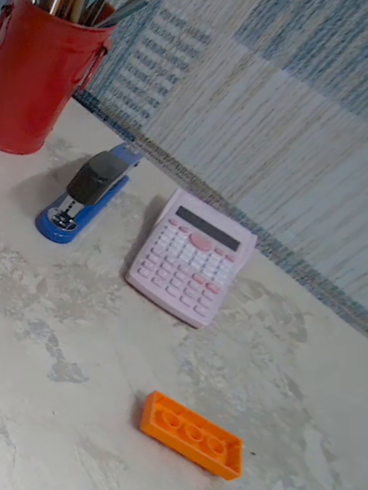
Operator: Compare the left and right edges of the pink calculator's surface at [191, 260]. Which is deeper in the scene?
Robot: Right
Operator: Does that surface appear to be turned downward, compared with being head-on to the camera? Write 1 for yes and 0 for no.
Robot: 0
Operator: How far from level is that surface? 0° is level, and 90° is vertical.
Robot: 3 deg
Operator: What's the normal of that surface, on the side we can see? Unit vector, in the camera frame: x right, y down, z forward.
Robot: (0.59, -0.64, -0.49)
